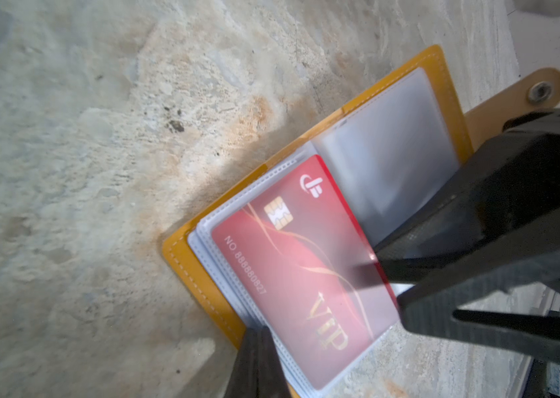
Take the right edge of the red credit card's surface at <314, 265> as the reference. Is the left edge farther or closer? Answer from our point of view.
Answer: closer
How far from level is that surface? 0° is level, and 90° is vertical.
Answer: 19°
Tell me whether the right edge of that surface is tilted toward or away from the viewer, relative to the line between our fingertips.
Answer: away
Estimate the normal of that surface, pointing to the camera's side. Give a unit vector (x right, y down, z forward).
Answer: x=0.31, y=0.01, z=-0.95
